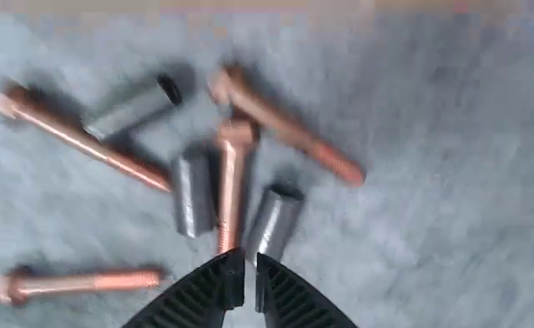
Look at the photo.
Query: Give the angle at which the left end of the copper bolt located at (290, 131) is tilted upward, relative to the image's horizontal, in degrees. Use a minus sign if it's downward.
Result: 35
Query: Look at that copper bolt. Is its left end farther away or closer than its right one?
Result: Closer
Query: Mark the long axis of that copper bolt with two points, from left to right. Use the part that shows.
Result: (214, 78) and (364, 181)
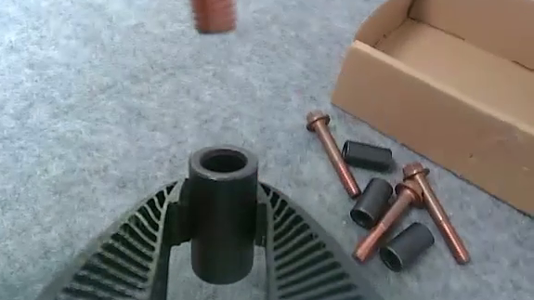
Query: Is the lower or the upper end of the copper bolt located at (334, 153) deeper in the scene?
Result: Upper
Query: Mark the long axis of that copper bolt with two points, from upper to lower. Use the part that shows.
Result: (312, 111) and (356, 197)
